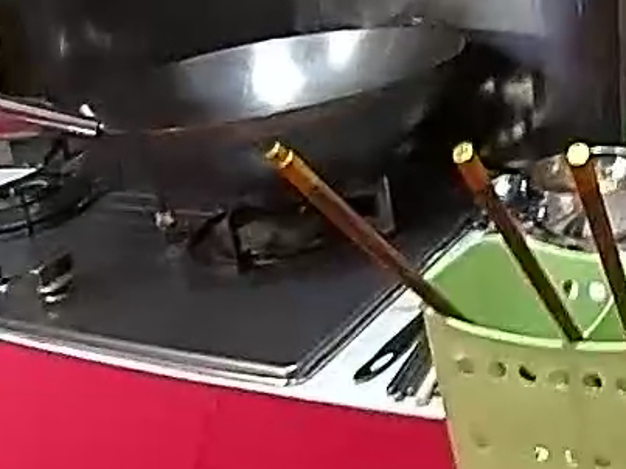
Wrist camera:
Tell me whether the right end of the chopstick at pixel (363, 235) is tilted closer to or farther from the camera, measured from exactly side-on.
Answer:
Farther from the camera.
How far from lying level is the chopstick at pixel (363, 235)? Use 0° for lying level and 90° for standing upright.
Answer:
54°.
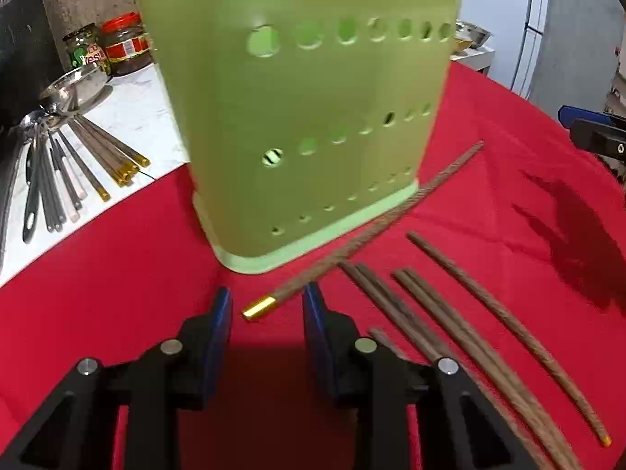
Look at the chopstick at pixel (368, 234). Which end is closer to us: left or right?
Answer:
The left end.
